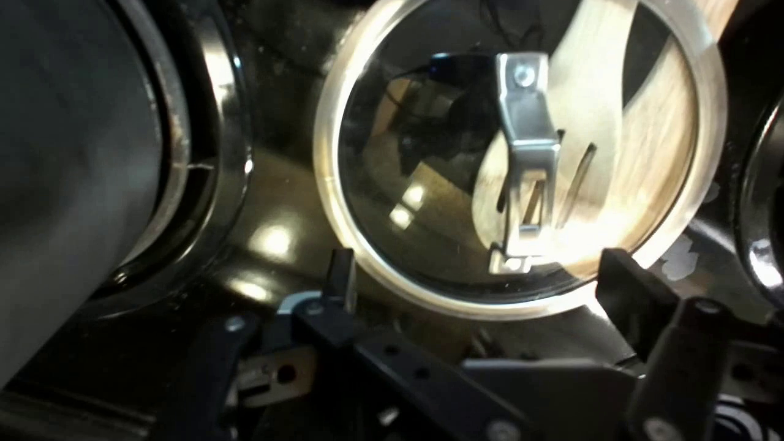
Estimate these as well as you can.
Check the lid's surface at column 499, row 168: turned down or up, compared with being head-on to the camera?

down

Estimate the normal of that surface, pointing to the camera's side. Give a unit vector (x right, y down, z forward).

(-0.09, 0.48, -0.87)

